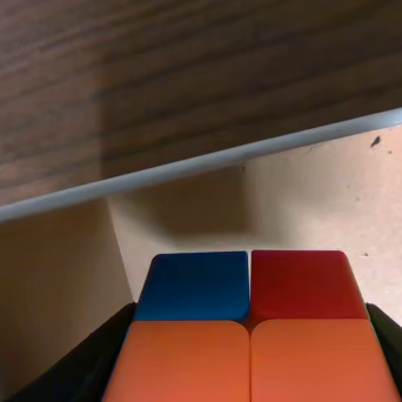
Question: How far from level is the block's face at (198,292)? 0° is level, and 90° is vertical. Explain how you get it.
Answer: Normal (right, down, forward): (-0.07, -0.85, -0.53)
Up: (-0.07, 0.09, -0.99)
Result: 63°

